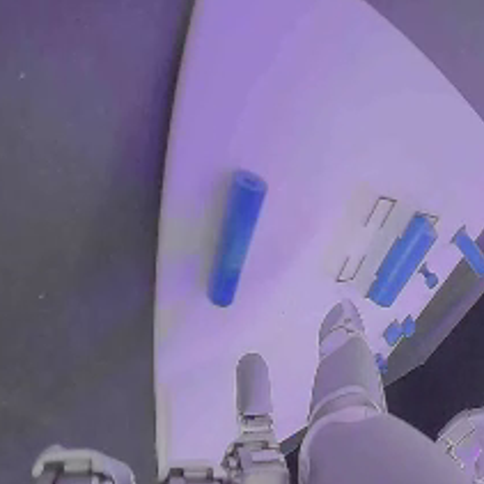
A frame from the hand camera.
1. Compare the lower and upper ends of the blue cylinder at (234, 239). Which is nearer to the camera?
the upper end
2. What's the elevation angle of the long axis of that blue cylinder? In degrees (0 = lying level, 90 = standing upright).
2 degrees
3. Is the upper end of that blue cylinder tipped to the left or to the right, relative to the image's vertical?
to the right
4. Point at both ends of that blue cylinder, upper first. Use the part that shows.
(253, 173) and (218, 306)
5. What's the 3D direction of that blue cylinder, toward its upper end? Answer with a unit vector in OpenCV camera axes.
x=0.28, y=-0.83, z=-0.49
